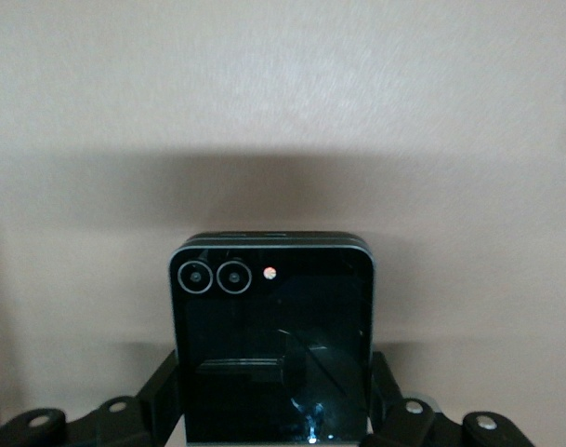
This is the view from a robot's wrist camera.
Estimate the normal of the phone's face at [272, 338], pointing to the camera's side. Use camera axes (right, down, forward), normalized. x=-0.04, y=0.18, z=-0.98
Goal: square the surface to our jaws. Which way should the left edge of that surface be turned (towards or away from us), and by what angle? 0°.
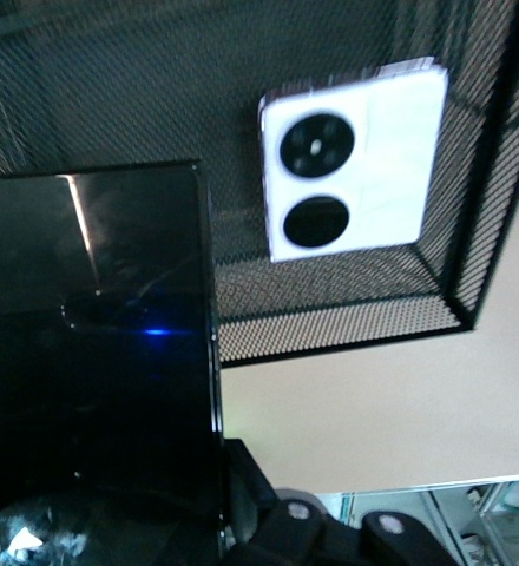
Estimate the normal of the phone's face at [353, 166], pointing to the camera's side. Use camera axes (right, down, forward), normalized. x=0.16, y=0.65, z=-0.75
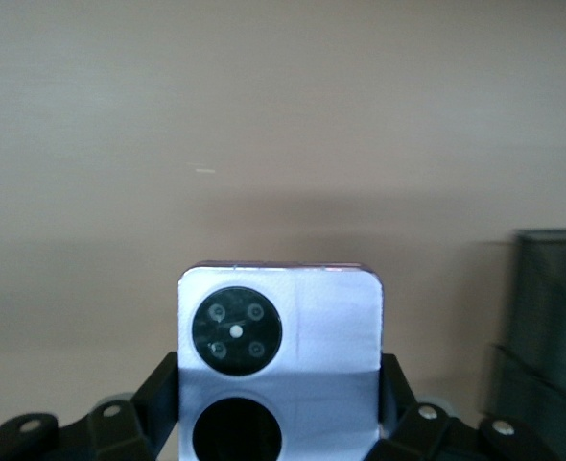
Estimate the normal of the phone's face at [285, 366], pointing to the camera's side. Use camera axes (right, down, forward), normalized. x=-0.05, y=0.00, z=-1.00
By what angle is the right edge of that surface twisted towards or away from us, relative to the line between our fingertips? 1° away.
